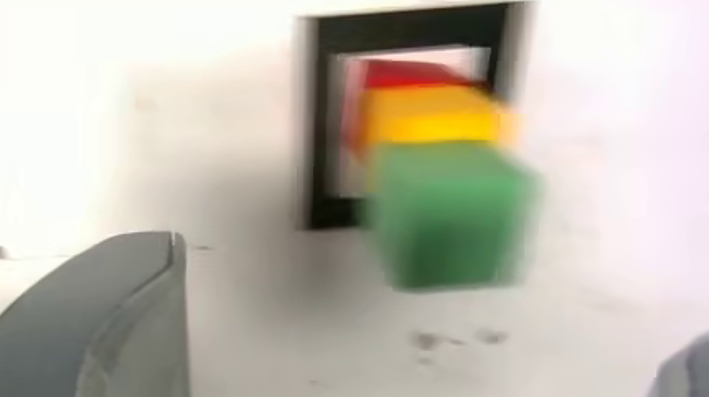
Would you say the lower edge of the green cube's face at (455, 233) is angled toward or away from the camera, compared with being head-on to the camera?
Away from the camera.
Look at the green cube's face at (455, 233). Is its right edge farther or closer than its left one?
Farther.
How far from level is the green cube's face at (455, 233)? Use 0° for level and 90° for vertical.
3 deg.
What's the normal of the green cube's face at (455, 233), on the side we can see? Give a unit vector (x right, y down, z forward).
[0.23, 0.35, -0.91]
